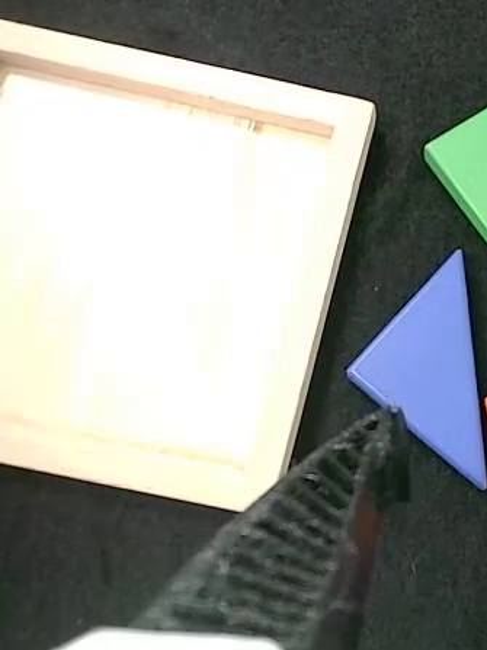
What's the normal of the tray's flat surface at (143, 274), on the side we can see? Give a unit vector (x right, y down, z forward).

(-0.23, -0.26, -0.94)

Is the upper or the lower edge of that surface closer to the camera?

the lower edge

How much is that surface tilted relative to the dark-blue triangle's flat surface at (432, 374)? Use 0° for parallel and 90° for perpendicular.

1°

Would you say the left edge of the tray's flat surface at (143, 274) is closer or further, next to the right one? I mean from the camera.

further

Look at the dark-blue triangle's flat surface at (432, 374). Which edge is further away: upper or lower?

the upper edge

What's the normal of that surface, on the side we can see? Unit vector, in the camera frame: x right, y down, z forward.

(-0.22, -0.27, -0.94)

